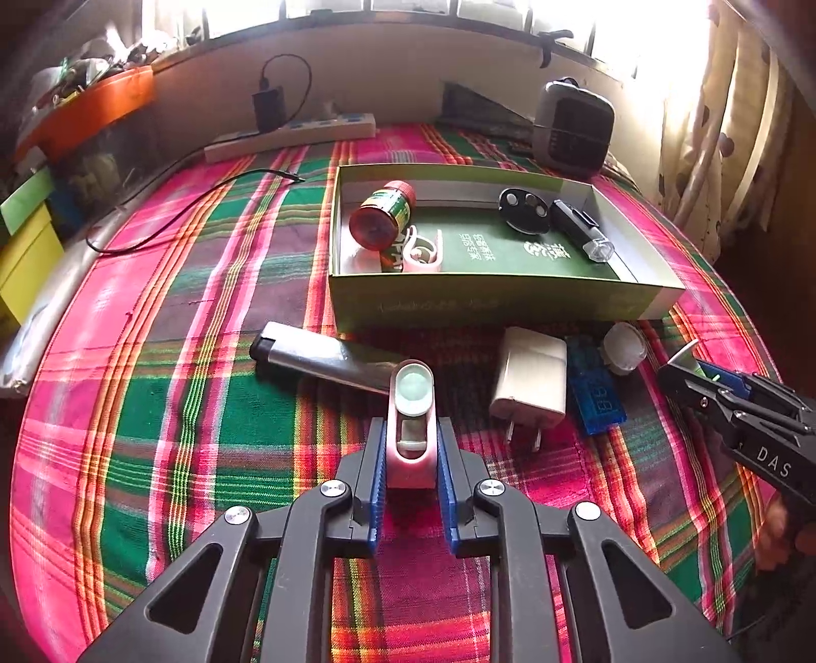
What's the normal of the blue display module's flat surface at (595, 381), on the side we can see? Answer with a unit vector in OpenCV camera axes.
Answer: x=0.11, y=-0.63, z=-0.77
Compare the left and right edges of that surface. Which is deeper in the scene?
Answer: Right.
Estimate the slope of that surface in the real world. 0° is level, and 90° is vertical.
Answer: 3 degrees.
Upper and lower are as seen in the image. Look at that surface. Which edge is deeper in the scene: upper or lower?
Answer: Upper.
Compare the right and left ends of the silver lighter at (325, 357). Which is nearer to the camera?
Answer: Right.
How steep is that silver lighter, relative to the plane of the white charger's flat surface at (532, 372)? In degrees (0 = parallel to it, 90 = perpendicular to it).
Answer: 2 degrees.
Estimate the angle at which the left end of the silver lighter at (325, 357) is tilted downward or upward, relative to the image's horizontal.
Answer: 17 degrees up.
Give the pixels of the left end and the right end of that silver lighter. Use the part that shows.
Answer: (253, 335) and (397, 378)
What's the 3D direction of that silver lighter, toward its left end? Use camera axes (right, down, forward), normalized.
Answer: x=-0.96, y=-0.25, z=0.12
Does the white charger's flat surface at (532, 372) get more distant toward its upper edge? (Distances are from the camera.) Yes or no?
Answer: Yes.
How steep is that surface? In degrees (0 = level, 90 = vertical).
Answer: 2 degrees.
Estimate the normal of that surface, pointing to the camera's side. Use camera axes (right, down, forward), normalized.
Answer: x=0.03, y=-0.61, z=-0.79
